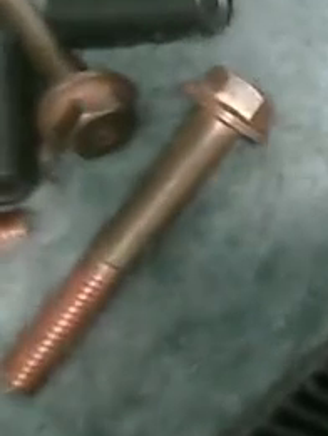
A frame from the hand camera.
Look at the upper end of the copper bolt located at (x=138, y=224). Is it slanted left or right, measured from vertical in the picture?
Right

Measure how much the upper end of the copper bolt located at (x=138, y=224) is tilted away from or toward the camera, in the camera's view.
Toward by 12 deg

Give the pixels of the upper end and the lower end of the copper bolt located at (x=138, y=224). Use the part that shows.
(x=249, y=83) and (x=11, y=390)

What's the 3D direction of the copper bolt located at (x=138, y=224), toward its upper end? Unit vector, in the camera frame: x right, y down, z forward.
(0.56, -0.81, -0.18)

